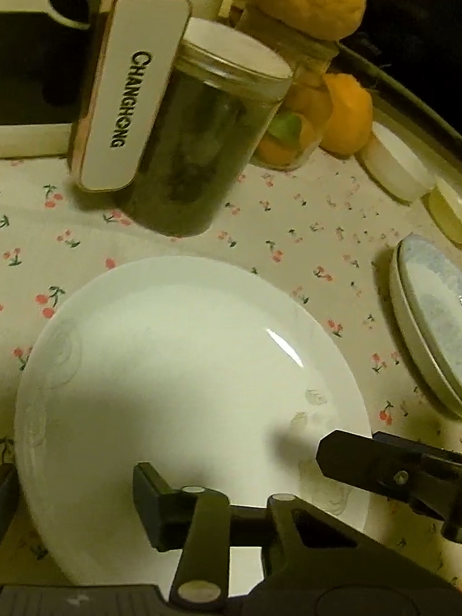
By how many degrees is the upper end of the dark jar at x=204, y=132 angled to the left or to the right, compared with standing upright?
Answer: 2 degrees left
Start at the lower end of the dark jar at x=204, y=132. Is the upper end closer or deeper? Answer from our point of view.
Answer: closer
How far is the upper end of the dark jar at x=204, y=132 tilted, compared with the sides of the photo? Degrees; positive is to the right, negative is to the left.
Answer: 23
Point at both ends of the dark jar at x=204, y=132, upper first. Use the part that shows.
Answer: x=245, y=33 and x=160, y=234
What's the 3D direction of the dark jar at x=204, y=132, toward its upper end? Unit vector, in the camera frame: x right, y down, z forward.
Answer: x=0.44, y=-0.54, z=-0.72
